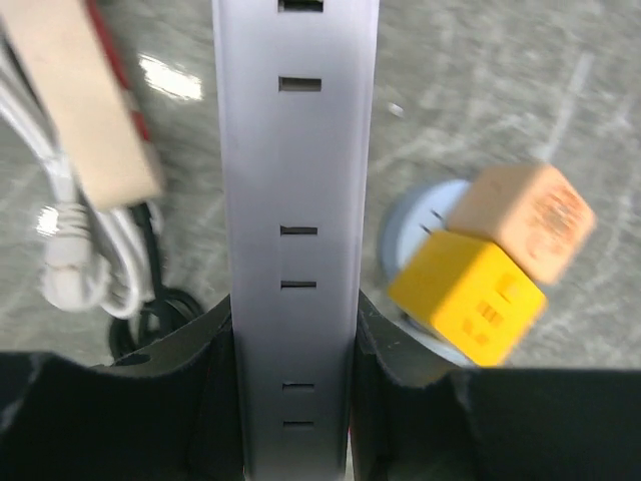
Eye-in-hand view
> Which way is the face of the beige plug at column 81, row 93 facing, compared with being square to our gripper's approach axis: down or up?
up
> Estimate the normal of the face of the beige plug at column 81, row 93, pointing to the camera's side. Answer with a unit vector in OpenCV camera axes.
(0.18, 0.29, -0.94)
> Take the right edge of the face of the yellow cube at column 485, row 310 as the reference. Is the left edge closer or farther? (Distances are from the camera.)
closer
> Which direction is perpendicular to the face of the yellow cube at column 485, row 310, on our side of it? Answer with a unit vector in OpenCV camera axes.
(0.28, 0.19, -0.94)
